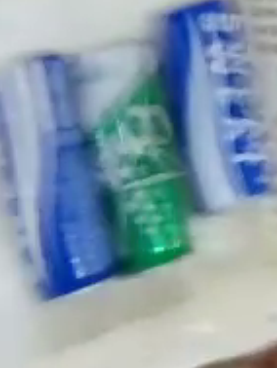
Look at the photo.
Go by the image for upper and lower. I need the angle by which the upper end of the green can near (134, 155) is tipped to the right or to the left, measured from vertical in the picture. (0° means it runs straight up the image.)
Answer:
14° to the left
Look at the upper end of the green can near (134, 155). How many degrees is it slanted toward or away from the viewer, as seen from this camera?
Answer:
4° away from the viewer
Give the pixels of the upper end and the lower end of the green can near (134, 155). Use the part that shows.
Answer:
(110, 45) and (164, 263)
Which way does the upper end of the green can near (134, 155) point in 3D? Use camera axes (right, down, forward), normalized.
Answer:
(-0.27, -0.96, 0.03)
